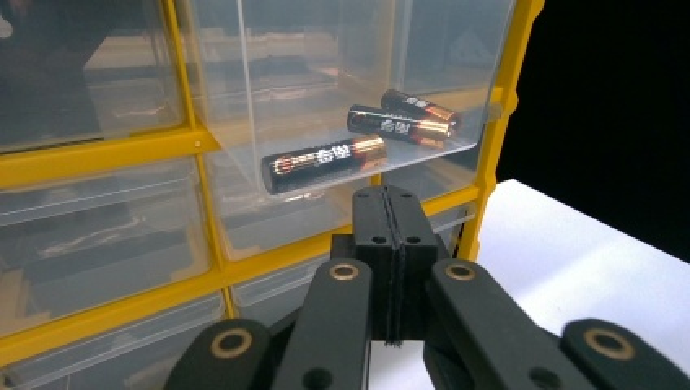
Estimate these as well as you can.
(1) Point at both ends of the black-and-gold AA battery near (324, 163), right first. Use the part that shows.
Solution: (385, 149) and (262, 177)
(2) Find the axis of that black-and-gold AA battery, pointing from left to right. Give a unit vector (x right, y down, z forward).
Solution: x=0.84, y=-0.24, z=0.49
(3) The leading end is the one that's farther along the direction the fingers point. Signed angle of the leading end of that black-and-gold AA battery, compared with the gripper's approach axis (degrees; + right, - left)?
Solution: 57
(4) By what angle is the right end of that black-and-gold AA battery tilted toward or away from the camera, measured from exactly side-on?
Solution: 29 deg away
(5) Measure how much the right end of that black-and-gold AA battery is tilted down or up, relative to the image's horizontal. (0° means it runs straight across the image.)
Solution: 13 deg up
